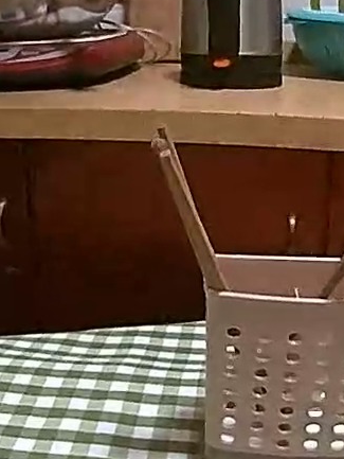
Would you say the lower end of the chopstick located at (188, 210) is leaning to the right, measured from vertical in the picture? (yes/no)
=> yes
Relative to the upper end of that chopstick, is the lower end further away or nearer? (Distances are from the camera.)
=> further away
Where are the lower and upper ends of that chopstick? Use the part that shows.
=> (219, 292) and (157, 129)
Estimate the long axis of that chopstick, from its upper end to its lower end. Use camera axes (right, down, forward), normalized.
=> (0.31, 0.76, 0.57)
